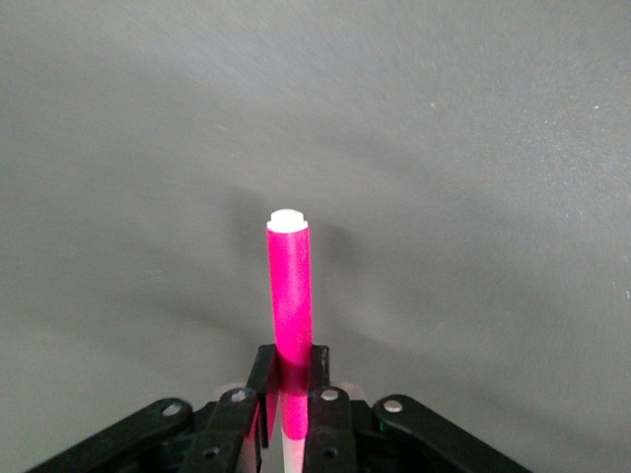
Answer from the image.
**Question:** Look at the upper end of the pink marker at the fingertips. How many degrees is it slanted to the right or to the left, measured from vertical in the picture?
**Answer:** 2° left.

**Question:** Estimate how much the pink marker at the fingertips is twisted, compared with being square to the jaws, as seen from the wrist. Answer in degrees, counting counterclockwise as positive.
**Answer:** 0

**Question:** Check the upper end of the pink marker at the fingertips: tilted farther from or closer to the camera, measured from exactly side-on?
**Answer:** Closer.

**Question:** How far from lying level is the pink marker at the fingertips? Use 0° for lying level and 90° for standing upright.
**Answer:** 4°.

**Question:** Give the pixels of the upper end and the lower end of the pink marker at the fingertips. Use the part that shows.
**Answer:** (287,209) and (297,472)

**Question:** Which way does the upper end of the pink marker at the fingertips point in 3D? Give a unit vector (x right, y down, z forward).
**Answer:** [-0.02, -0.97, -0.23]

